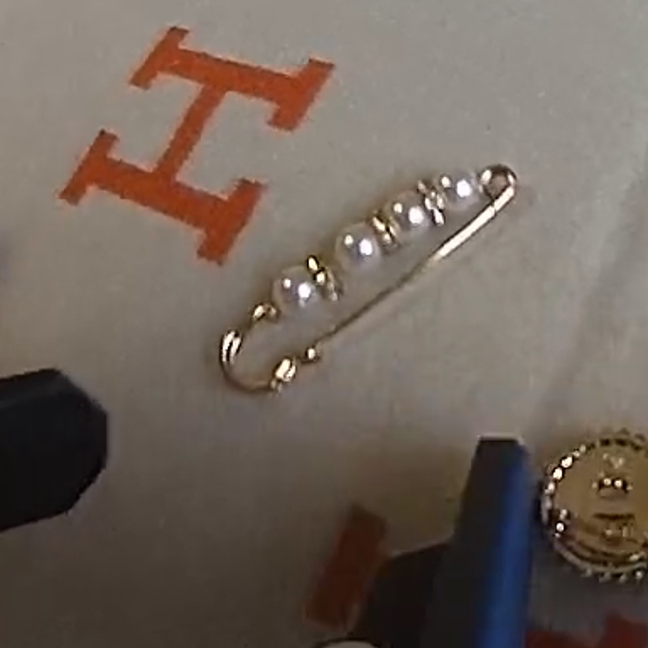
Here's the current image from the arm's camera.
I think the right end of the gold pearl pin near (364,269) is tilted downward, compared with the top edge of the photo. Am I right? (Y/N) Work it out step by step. Ends: right (509,164); left (221,375)
Result: N
